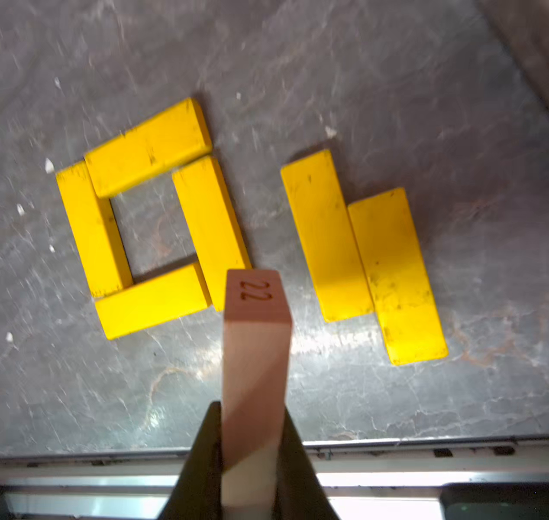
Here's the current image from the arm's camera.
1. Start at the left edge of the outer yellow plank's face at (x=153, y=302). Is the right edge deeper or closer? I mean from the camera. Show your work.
Normal (right, down, forward): (-0.17, 0.12, -0.98)
Result: Closer.
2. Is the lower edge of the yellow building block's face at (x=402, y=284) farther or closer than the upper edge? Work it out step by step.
Normal (right, down, forward): (-0.20, 0.16, -0.97)
Result: Farther.
